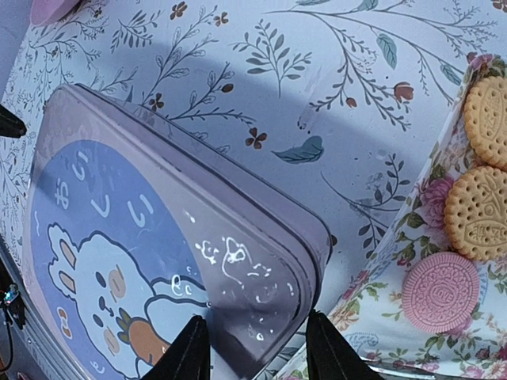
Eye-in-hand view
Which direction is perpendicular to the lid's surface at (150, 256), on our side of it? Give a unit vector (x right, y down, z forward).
(-0.38, 0.06, -0.92)
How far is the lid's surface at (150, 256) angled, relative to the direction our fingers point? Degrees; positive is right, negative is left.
-24
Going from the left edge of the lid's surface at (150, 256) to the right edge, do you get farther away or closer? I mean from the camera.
closer
